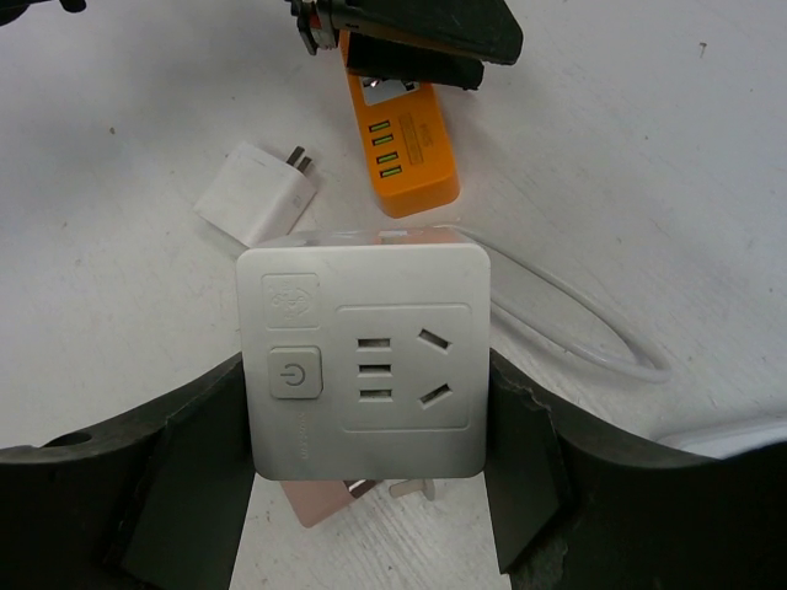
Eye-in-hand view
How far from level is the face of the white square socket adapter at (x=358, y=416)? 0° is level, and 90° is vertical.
26 degrees
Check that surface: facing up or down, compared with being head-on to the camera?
down
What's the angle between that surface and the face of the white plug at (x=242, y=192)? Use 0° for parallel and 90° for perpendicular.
26 degrees
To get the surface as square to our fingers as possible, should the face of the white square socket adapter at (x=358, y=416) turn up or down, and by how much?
turn it 41 degrees down
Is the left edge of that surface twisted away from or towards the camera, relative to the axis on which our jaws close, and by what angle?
1 degree towards the camera
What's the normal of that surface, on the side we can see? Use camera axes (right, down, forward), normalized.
(0.01, 0.15, -0.99)
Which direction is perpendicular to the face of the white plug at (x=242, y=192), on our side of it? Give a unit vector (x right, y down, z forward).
(-0.19, -0.25, -0.95)
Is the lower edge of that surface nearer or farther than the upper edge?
nearer
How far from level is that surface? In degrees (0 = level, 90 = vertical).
1 degree
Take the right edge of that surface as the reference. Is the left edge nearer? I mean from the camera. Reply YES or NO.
NO
